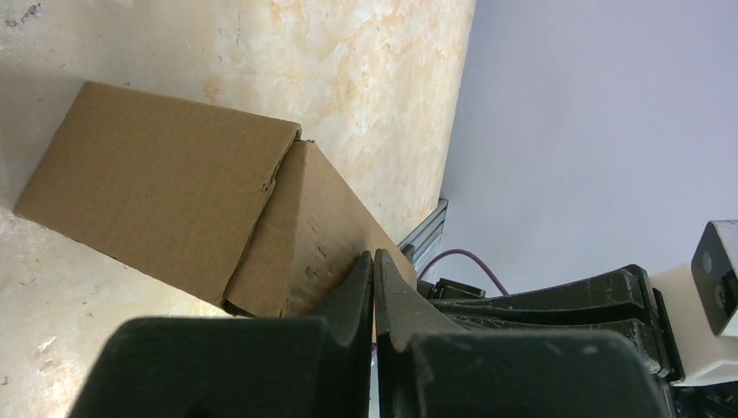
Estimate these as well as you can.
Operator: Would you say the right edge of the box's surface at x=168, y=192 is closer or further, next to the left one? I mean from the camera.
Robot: closer
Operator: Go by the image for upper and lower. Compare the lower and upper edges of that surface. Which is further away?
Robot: upper
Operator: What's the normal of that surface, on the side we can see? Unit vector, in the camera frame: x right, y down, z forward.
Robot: [-0.27, -0.29, -0.92]
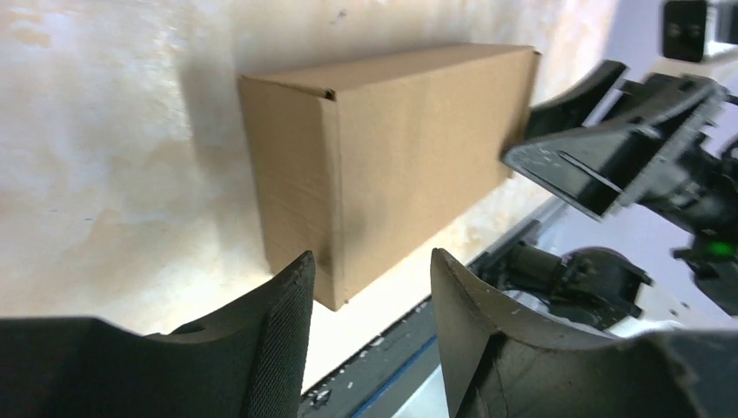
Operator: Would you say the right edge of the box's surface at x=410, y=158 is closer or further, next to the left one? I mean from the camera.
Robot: further
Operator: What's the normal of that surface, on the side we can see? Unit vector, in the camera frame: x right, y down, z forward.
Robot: [0.74, 0.33, -0.59]
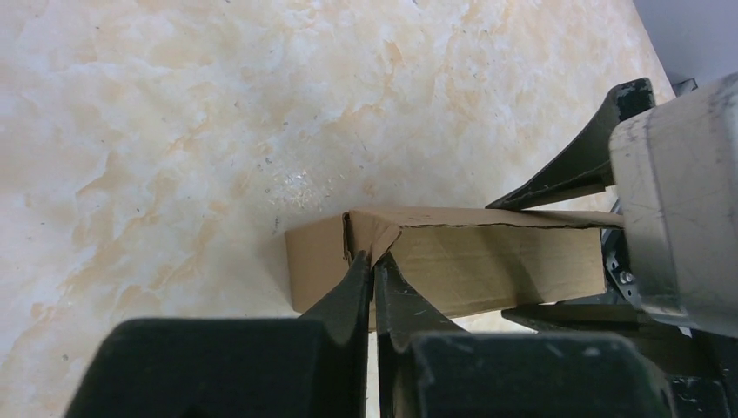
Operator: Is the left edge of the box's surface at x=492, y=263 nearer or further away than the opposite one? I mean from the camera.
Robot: nearer
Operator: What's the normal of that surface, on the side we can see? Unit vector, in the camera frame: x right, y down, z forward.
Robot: [0.44, 0.05, -0.90]
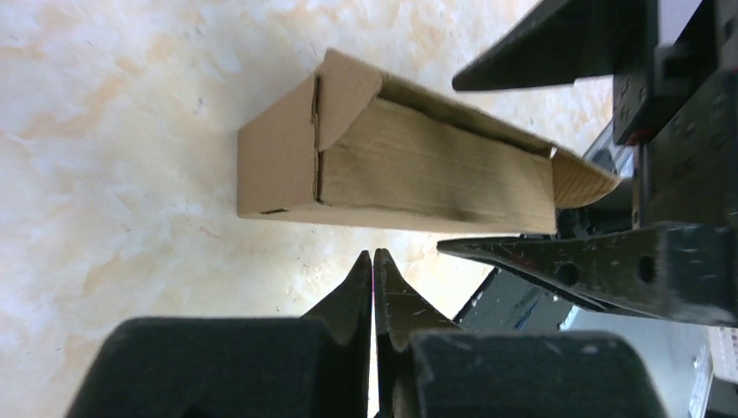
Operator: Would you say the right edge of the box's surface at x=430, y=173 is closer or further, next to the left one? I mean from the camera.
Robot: further
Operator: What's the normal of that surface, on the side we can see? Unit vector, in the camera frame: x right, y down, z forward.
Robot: [0.59, -0.03, -0.81]
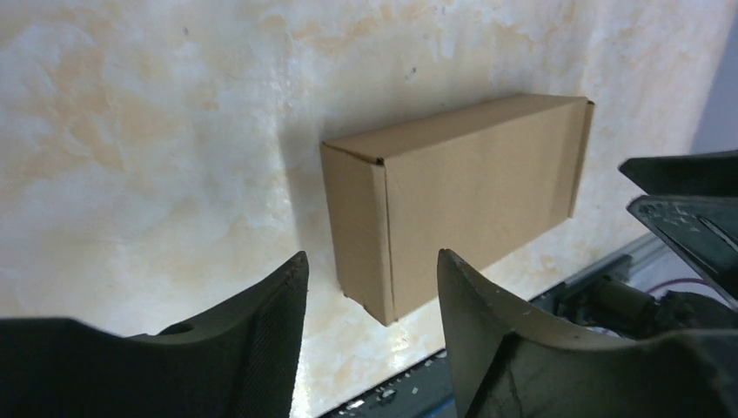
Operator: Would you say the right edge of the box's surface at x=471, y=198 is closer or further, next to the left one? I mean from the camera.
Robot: further
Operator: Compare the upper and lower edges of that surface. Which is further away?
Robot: lower
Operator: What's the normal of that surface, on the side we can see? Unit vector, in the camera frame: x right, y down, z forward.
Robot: [0.58, 0.30, -0.76]
